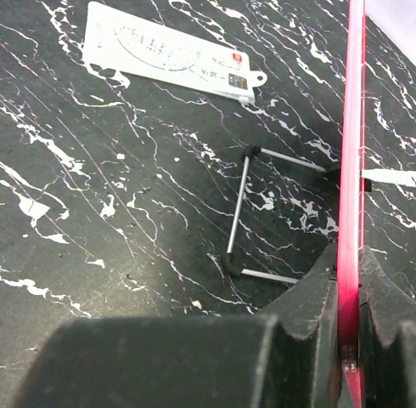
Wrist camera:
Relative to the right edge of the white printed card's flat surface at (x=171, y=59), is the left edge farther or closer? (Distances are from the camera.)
Closer.
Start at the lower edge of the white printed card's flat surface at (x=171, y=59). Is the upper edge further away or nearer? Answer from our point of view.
Further away.
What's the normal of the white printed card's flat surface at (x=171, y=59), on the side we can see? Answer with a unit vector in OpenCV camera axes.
[0.28, -0.43, -0.86]
